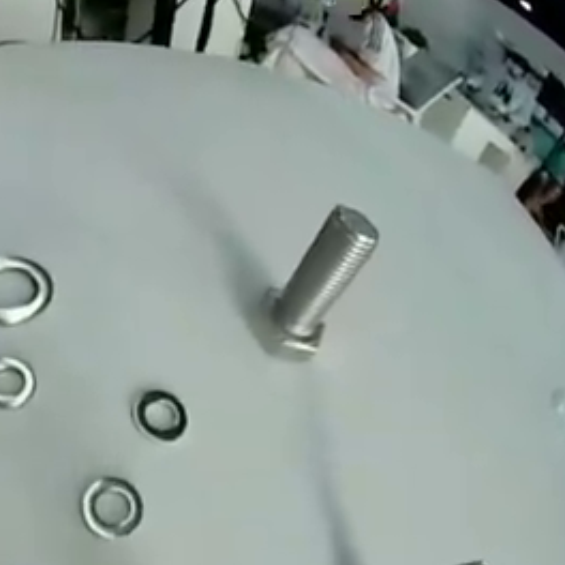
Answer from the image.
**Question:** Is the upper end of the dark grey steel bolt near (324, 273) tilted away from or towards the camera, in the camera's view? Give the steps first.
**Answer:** Ends: upper (361, 213); lower (283, 332)
Axis, lower to upper (right, down, forward): x=0.45, y=-0.69, z=-0.57
Result: Towards the camera.

